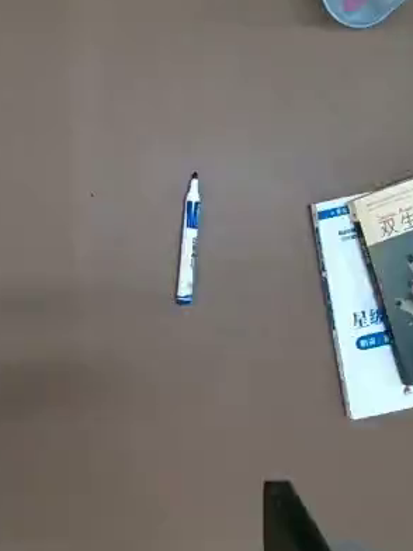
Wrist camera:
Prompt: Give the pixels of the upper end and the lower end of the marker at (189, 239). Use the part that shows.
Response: (195, 172) and (183, 304)

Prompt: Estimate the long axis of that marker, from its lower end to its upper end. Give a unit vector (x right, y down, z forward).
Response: [0.09, -1.00, -0.03]

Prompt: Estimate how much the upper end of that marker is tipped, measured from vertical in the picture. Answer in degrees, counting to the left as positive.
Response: -5

